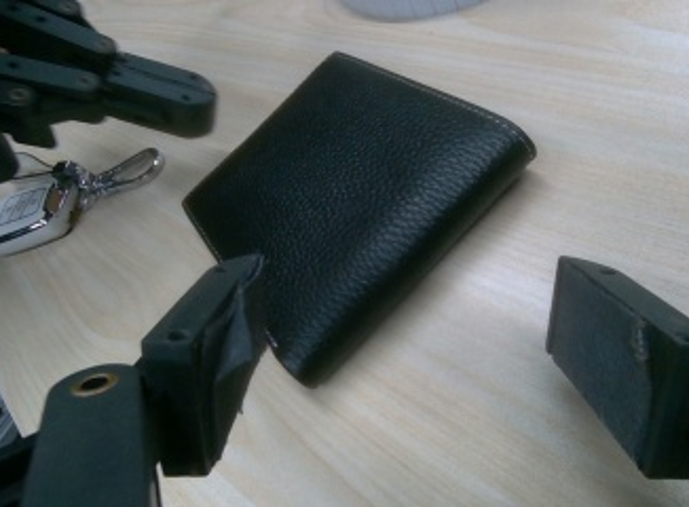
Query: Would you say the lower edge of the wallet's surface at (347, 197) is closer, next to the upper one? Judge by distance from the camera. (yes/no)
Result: yes
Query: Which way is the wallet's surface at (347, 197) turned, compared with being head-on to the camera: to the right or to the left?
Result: to the left
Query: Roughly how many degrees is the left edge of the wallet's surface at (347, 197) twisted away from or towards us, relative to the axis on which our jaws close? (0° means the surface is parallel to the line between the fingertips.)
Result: away from us by 25°
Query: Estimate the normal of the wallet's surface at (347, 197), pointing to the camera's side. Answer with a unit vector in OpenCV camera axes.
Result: [-0.46, -0.45, -0.77]
